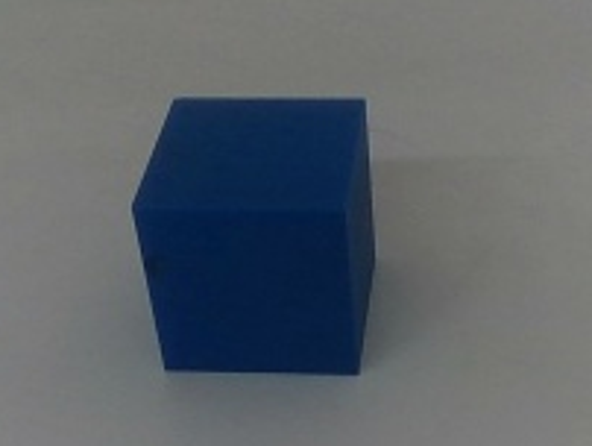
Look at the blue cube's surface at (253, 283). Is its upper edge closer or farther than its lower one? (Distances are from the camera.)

Closer

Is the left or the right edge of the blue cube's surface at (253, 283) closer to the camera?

The right edge

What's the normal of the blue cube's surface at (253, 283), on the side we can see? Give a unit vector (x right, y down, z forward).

x=-0.12, y=0.56, z=-0.82

